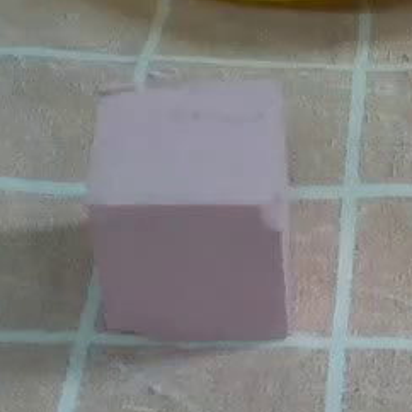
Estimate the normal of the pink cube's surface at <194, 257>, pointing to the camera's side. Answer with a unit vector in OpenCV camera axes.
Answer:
x=-0.09, y=0.69, z=-0.72
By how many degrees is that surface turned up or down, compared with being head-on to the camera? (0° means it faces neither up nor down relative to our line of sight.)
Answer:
down by 45°
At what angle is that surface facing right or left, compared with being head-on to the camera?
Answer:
left by 8°
